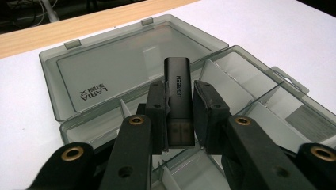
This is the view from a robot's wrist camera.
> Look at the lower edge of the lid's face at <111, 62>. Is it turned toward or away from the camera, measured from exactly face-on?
Toward the camera
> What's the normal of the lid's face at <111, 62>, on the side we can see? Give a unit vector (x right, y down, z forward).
x=0.08, y=-0.61, z=-0.78
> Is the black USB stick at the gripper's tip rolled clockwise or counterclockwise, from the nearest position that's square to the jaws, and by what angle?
1 degree counterclockwise
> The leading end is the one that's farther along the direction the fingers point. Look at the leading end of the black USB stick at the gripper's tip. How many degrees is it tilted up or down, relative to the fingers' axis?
54 degrees up
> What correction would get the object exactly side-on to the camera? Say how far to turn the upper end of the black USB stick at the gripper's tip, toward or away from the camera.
Turn it 17 degrees toward the camera
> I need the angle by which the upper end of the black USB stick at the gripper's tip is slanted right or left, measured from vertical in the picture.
2 degrees left
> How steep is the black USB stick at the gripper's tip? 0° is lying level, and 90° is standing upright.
18 degrees
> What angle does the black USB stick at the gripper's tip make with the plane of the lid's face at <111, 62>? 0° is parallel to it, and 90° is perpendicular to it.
19 degrees
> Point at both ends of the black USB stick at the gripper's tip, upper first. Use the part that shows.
<178, 57> and <181, 147>
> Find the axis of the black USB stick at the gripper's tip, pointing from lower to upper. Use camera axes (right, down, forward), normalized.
x=-0.01, y=-0.95, z=0.32
